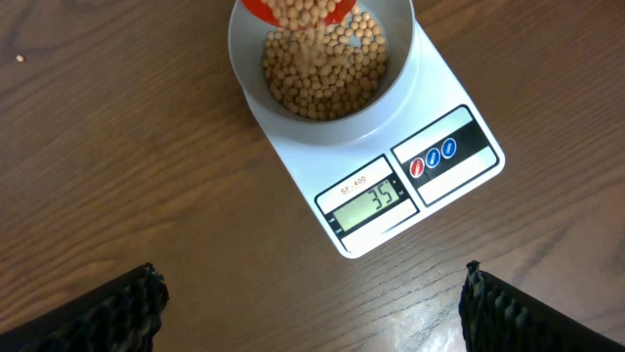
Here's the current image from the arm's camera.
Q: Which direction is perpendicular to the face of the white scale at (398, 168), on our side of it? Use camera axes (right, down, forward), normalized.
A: (-0.09, 0.05, -0.99)
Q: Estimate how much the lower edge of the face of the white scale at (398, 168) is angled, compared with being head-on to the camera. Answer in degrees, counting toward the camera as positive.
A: -1
